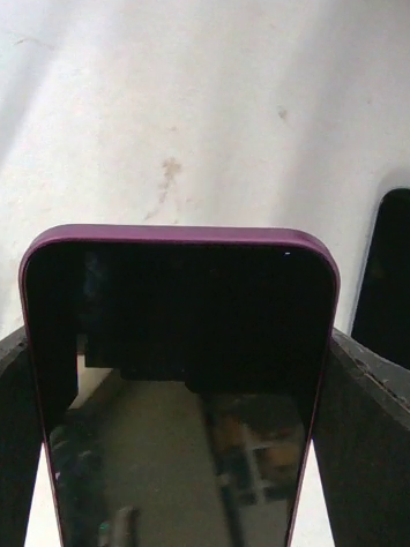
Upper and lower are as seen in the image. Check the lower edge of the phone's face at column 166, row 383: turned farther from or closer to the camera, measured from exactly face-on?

farther from the camera

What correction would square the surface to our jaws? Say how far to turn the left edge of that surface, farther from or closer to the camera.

turn it closer to the camera by 1 degree

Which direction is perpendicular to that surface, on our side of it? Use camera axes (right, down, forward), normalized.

x=0.02, y=0.42, z=-0.91

